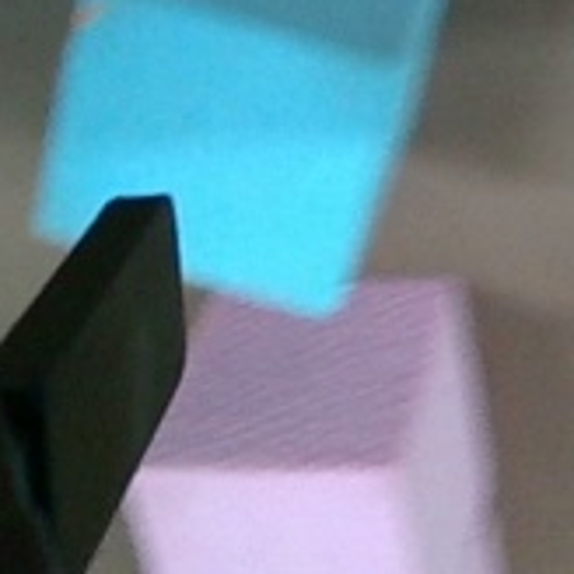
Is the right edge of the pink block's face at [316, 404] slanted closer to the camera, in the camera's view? Yes
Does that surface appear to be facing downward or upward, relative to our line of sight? Up
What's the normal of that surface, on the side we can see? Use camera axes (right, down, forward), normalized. (-0.09, -0.81, -0.58)
